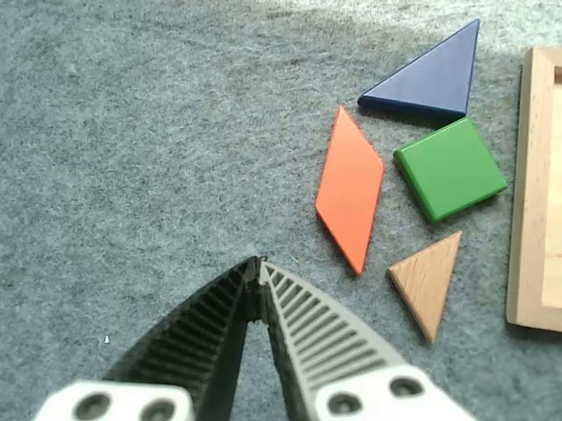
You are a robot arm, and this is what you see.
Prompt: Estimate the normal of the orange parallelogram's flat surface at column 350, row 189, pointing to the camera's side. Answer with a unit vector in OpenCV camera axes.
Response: (-0.08, -0.15, -0.99)

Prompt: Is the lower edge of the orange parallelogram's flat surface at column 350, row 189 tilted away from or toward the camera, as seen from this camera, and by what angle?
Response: Toward by 12 degrees.

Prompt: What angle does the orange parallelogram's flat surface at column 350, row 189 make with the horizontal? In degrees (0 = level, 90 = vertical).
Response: 1 degree.

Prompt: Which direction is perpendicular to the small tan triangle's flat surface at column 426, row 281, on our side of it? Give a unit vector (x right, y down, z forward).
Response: (-0.06, -0.15, -0.99)

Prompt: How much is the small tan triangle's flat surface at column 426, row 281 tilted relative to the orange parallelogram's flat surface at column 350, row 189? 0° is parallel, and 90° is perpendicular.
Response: 1 degree.

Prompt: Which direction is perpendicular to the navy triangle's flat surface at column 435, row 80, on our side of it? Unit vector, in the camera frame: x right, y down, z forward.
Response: (-0.07, -0.15, -0.99)

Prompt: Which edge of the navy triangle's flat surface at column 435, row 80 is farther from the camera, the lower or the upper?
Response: Upper.

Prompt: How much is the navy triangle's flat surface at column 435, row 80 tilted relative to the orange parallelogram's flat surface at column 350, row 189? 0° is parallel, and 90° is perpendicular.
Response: 1 degree.

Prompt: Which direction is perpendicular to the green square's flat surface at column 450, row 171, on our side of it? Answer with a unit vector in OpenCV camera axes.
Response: (-0.07, -0.15, -0.99)

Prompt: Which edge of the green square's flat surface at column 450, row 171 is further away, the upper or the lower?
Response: Upper.

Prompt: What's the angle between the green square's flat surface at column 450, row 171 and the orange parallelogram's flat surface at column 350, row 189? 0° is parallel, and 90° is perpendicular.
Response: 1 degree.

